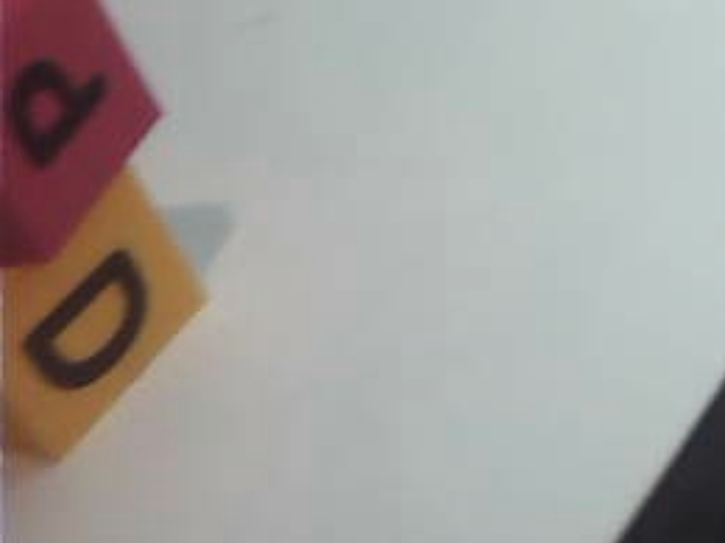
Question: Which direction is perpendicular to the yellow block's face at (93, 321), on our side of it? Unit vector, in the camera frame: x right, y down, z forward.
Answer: [0.77, 0.19, -0.61]

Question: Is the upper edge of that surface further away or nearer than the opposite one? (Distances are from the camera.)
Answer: Nearer

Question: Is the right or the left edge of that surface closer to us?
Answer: Left

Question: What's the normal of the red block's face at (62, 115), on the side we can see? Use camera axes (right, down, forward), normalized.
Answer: [0.86, 0.00, -0.51]

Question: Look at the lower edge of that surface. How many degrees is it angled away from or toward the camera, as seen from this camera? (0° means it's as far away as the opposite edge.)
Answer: 3° toward

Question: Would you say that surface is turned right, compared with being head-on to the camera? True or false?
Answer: True

